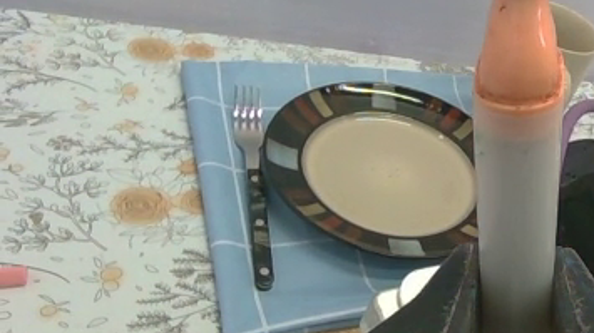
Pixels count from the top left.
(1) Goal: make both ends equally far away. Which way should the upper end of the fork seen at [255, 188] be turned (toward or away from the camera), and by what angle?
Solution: Turn it toward the camera by 44 degrees.
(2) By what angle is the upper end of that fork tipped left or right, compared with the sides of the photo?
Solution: Left by 6 degrees.
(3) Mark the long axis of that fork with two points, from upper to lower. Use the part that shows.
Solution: [244, 85] and [265, 290]
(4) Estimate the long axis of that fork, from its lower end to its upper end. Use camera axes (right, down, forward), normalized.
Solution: (-0.11, -0.71, 0.70)
